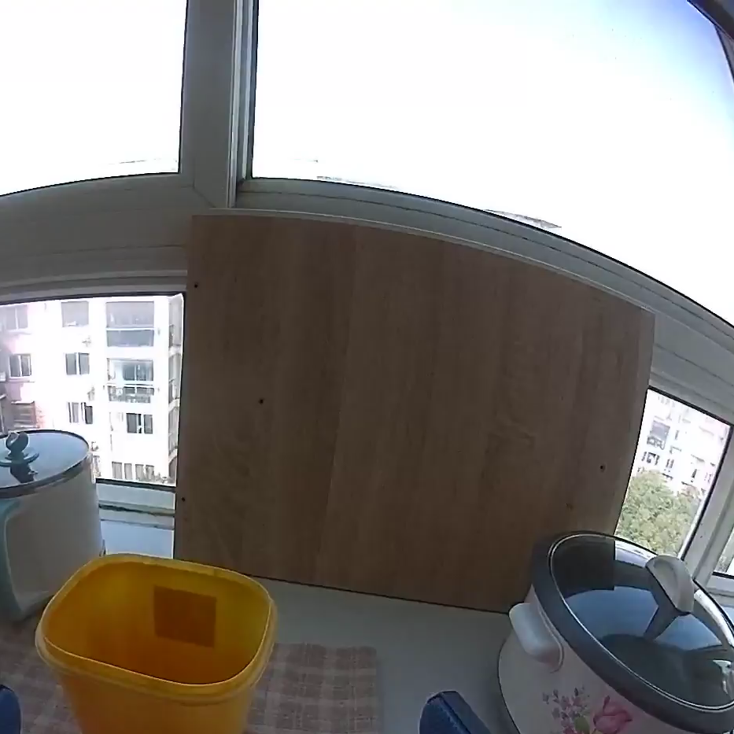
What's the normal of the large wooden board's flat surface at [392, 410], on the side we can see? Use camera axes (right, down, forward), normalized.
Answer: [0.09, 0.03, -1.00]
